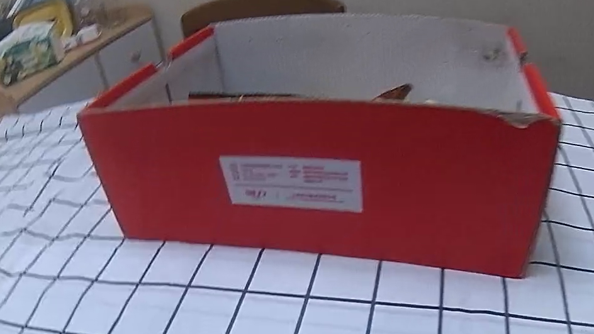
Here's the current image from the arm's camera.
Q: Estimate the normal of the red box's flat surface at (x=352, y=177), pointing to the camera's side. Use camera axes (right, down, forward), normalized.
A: x=-0.27, y=0.56, z=-0.78
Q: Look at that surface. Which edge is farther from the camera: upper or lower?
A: Lower.
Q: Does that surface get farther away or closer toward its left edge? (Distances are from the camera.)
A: Farther away.
